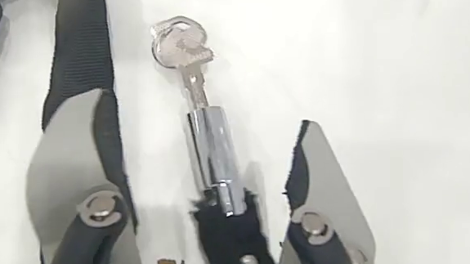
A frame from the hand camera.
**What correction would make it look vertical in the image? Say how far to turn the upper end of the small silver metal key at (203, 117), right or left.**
Turn it right by 15 degrees.

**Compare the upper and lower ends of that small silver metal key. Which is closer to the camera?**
Lower.

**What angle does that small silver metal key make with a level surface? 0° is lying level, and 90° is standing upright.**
6 degrees.

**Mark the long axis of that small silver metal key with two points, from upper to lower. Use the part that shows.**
(177, 16) and (229, 217)

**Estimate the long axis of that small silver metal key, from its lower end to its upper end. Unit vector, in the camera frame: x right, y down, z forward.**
(-0.26, -0.90, 0.34)

